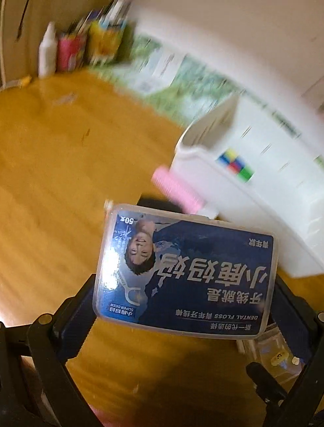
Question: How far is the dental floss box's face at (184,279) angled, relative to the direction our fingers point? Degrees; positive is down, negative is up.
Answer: -26

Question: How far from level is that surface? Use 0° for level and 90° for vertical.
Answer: 21 deg

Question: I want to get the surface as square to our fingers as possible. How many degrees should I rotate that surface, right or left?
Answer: Turn it 5 deg left

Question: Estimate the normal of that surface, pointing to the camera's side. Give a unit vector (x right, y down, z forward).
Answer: [-0.01, -0.21, -0.98]

